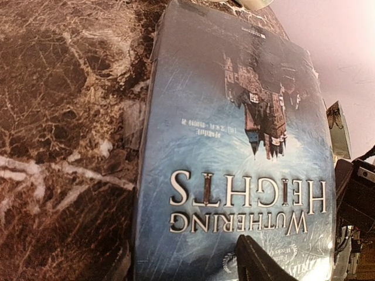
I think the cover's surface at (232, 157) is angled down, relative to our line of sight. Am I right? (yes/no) No.
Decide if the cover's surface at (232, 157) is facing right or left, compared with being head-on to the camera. Right.
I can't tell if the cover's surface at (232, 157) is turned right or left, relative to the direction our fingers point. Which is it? Right.
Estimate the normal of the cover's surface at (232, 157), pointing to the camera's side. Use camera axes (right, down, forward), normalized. [0.30, -0.31, -0.90]
